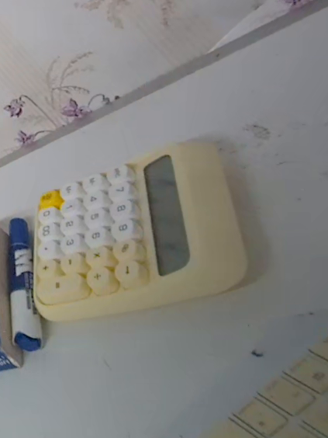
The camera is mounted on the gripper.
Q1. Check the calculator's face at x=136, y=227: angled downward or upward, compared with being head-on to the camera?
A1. Upward.

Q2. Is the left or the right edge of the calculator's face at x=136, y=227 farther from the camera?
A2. The left edge.

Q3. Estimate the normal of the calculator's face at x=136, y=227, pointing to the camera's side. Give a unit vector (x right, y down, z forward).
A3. x=-0.45, y=-0.58, z=-0.68

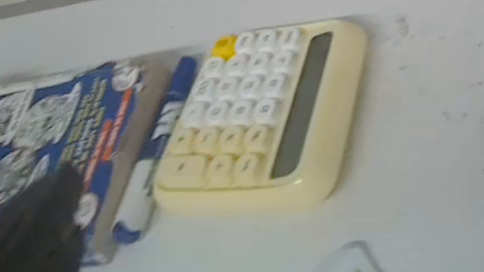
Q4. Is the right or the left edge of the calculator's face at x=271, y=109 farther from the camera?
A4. The left edge.

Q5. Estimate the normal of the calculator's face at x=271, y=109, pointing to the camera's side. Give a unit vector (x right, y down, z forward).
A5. x=-0.42, y=-0.55, z=-0.73

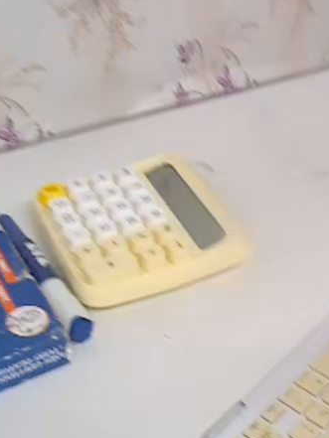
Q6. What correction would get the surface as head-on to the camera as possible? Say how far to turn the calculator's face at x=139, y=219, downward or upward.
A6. Turn it 56 deg downward.

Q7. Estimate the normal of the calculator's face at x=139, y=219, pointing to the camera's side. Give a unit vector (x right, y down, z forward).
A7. x=-0.03, y=-0.83, z=-0.56

